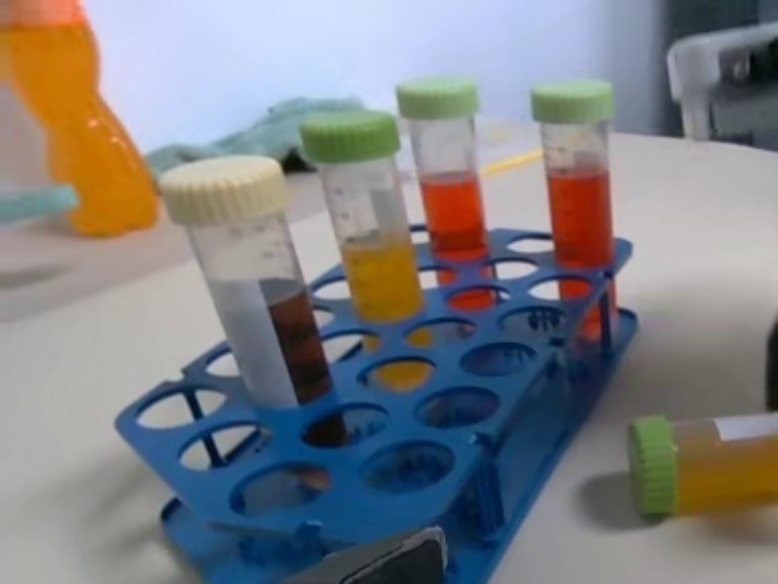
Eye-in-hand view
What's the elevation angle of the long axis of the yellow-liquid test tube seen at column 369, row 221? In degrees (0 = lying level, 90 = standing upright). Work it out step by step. Ends: lower column 396, row 322; upper column 341, row 111
Axis, upper to lower (right, down, forward): x=0.20, y=0.89, z=0.40
Up: x=-0.17, y=-0.92, z=-0.34
Result: 86°
